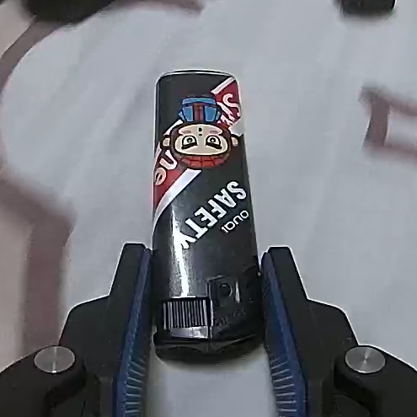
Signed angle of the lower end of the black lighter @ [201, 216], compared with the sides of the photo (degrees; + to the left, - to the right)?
-3

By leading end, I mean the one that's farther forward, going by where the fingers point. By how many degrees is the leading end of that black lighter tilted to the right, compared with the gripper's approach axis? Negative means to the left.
-4

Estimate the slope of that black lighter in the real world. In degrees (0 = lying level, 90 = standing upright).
1°.

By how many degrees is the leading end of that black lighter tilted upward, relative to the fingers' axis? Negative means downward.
36

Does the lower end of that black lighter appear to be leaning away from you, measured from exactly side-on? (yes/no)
No.

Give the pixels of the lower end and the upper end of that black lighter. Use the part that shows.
[210, 362] and [193, 70]

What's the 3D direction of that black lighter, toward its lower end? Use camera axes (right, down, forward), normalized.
(0.06, 0.86, -0.51)

